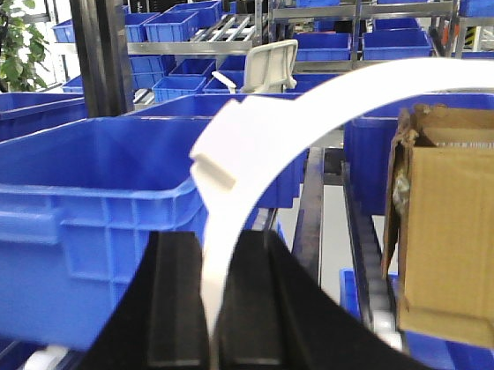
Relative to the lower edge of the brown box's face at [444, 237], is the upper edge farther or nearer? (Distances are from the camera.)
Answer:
nearer
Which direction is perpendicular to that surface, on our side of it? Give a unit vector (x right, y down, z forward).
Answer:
x=-0.27, y=0.22, z=-0.94
